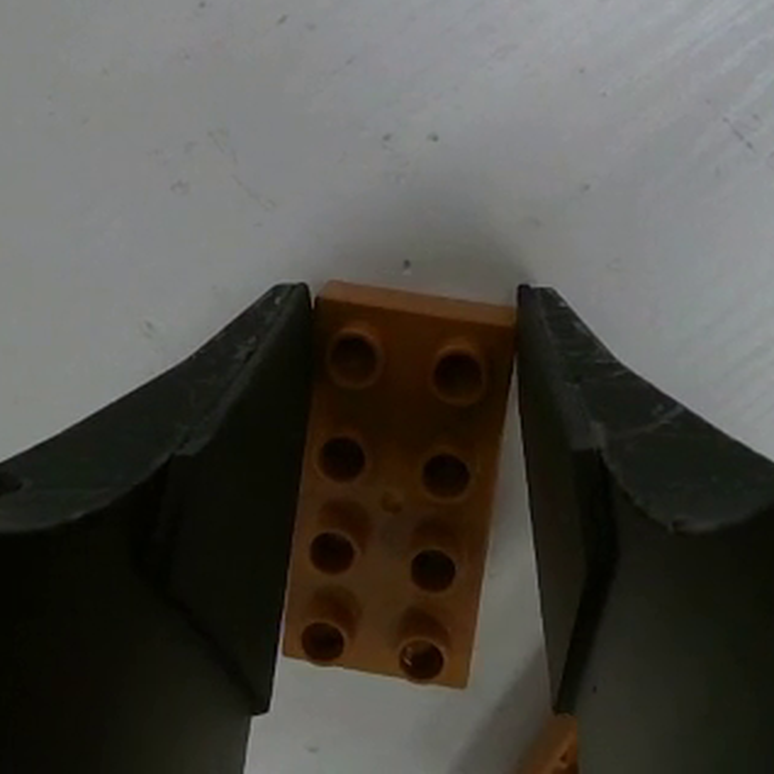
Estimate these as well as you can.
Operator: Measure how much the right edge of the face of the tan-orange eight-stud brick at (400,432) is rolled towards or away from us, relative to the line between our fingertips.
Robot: Towards us by 4 degrees
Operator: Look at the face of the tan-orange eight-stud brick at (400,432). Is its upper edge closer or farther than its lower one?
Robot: Closer
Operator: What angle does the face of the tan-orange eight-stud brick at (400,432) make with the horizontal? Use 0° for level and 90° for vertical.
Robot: 1 degree
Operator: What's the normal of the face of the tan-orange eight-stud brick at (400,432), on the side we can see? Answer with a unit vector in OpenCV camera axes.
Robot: [-0.13, 0.36, -0.92]
